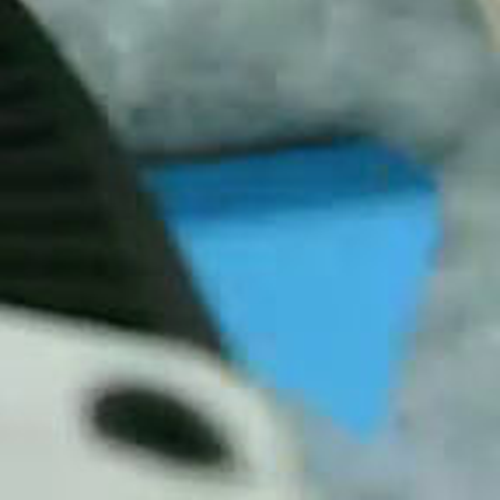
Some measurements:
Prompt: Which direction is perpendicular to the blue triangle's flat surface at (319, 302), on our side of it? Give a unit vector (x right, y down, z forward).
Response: [0.40, 0.70, -0.59]

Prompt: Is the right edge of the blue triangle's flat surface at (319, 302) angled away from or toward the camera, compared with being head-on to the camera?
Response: Away.

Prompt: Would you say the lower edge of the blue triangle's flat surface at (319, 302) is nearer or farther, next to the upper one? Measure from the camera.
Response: Farther.

